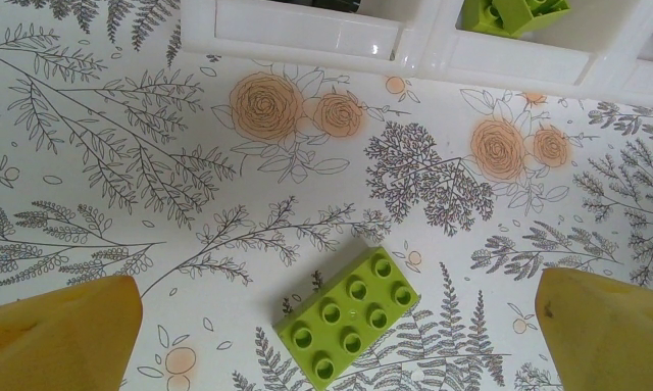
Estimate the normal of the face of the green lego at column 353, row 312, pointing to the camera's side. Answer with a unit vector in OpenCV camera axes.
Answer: x=0.22, y=-0.20, z=-0.96
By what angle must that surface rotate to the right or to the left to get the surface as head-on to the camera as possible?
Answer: turn it 16 degrees to the left
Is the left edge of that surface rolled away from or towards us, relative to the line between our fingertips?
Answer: towards us
